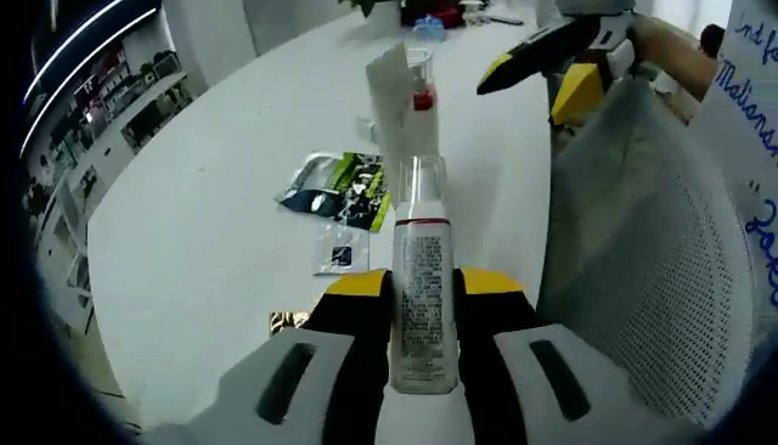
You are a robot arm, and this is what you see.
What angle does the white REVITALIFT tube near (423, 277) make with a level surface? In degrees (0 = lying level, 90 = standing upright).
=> 11 degrees
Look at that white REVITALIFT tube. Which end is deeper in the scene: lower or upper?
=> the upper end
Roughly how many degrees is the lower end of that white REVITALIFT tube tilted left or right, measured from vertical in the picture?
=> 1 degree right
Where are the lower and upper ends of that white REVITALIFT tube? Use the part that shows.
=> (424, 394) and (421, 157)
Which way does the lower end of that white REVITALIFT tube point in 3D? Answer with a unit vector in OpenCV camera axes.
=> (-0.05, 0.92, -0.38)
